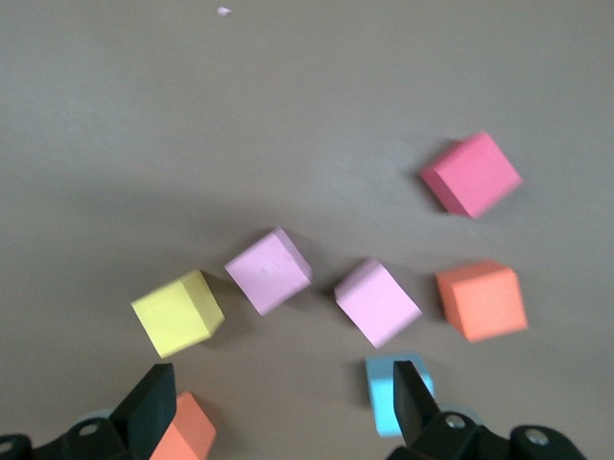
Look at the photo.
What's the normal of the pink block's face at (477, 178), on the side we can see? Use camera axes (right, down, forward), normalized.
x=-0.05, y=0.11, z=-0.99

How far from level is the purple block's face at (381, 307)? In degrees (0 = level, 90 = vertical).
1°.

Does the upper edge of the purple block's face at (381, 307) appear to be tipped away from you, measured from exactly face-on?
Nope.

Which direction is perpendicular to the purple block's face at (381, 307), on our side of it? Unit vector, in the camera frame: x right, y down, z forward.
x=-0.04, y=0.09, z=-1.00

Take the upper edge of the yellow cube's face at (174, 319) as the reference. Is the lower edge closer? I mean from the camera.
Nope.

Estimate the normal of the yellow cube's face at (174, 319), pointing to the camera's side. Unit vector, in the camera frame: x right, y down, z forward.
x=-0.02, y=0.09, z=-1.00

